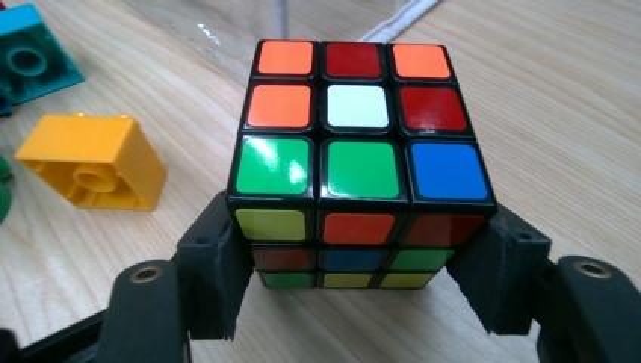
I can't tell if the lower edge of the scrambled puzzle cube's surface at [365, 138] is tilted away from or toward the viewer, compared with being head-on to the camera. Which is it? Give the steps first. Normal (right, down, forward): [0.02, -0.52, -0.85]
Result: toward
